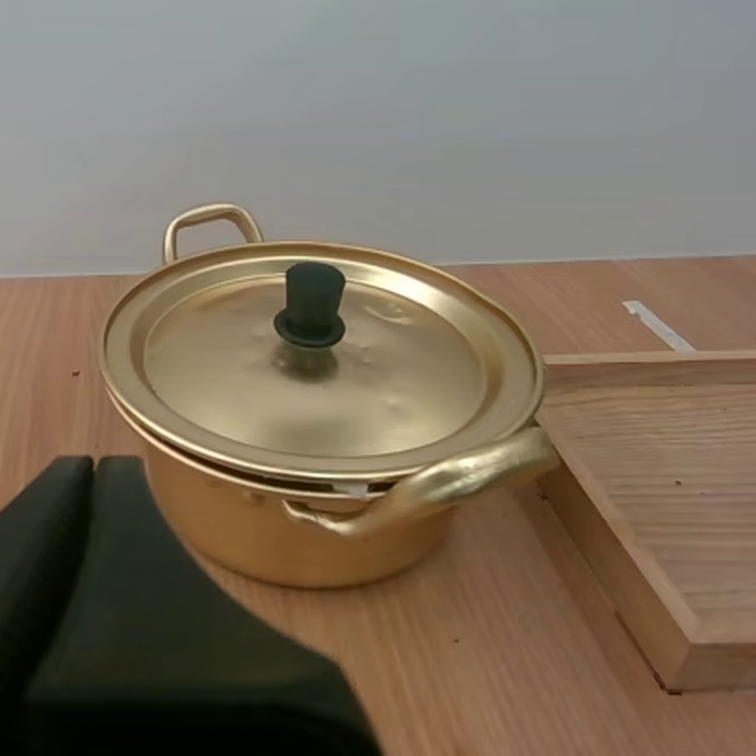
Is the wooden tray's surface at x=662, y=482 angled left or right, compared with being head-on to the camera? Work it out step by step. Normal (right, down, forward): [0.12, -0.81, -0.57]
Result: Right.
